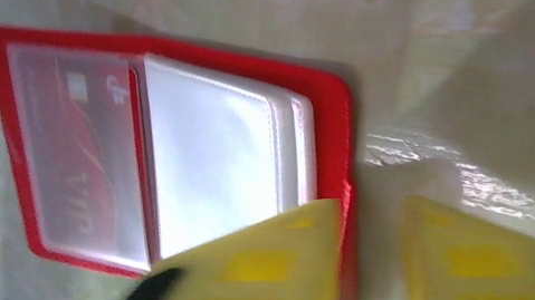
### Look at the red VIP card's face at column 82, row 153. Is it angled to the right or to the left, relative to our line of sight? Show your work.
Normal (right, down, forward): (-0.44, 0.42, -0.79)
Result: Left.

